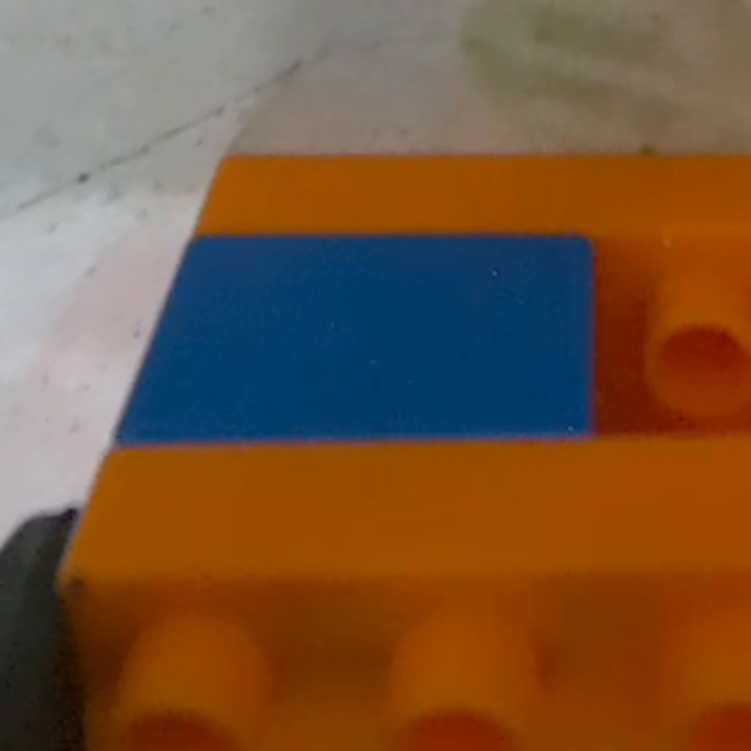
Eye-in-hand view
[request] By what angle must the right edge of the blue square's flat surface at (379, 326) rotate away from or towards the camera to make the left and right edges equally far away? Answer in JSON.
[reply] {"turn": "away", "degrees": 6}
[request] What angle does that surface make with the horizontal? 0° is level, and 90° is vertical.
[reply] 89 degrees
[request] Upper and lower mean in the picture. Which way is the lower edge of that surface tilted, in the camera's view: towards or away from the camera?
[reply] Towards
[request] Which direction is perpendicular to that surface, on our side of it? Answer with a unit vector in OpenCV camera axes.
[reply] x=-0.07, y=-0.75, z=-0.66
